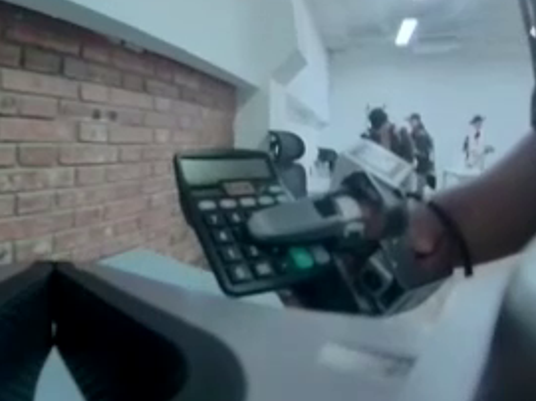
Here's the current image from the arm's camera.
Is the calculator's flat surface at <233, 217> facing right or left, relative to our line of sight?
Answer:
right
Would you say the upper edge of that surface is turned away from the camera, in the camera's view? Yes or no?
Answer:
yes
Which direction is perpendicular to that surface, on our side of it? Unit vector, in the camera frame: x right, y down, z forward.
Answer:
[0.50, -0.56, -0.66]
